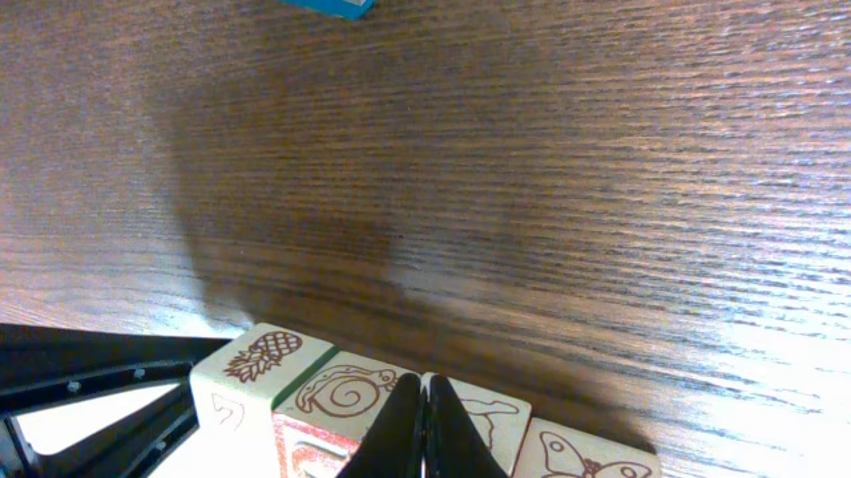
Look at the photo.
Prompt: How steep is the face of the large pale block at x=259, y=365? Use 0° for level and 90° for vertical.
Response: 87°.

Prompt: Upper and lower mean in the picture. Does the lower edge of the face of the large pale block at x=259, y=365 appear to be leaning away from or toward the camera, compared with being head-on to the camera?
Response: Toward.

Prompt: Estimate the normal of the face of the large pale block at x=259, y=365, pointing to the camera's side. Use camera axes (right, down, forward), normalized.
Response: (0.01, -0.93, -0.38)

